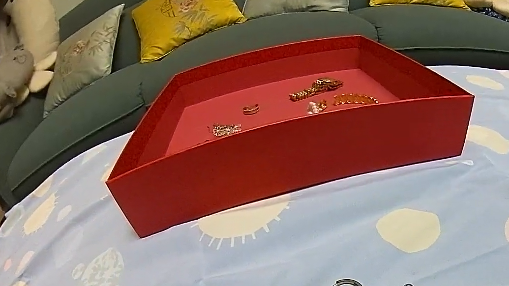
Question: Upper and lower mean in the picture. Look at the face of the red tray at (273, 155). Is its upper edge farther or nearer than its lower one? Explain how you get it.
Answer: Normal (right, down, forward): (0.06, 0.46, -0.88)
Result: Nearer.

